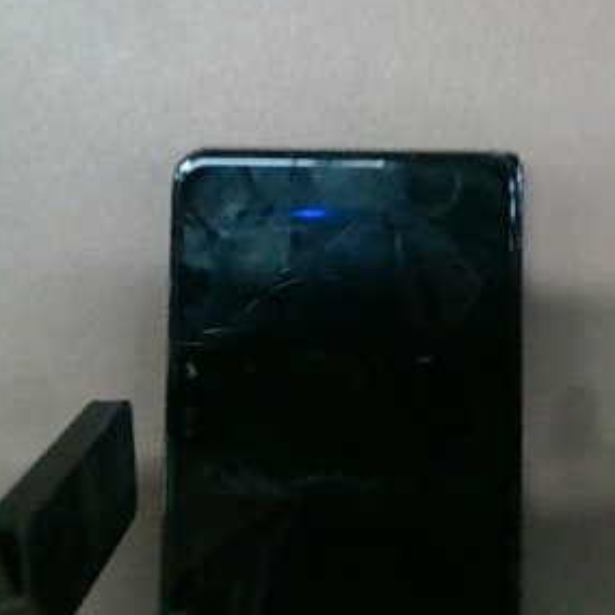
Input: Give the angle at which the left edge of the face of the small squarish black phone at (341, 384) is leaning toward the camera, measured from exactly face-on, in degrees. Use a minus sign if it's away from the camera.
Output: 0
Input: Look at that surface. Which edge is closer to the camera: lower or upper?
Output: Upper.
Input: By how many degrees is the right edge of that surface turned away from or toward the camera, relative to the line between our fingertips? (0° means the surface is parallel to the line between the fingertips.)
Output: Away by 6°.
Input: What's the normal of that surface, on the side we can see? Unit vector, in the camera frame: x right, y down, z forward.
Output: x=-0.05, y=0.16, z=-0.99
